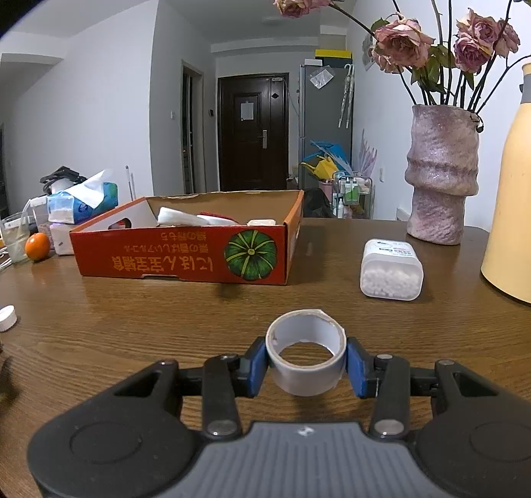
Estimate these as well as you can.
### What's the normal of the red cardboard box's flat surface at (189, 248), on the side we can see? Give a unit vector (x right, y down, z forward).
x=-0.18, y=0.40, z=-0.90

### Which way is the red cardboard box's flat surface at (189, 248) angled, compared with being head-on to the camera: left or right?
left

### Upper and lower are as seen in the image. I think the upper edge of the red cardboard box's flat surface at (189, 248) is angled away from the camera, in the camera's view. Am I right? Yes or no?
no

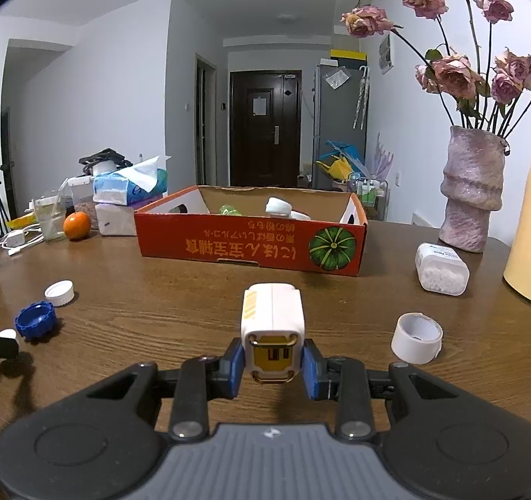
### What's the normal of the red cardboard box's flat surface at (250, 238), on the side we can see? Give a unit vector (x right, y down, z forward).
x=-0.21, y=0.41, z=-0.88

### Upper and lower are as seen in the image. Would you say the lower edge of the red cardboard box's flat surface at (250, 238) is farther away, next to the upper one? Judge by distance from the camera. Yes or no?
yes

